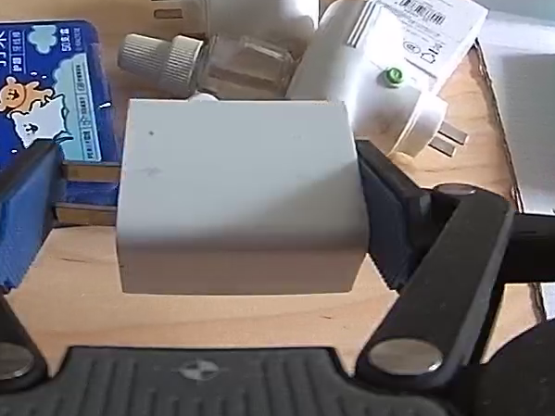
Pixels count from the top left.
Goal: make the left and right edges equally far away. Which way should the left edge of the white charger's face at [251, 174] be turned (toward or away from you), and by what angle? turn it 3° away from me
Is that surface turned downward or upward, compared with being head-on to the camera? up
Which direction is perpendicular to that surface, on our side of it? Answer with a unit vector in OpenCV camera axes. [0.07, -0.53, -0.84]
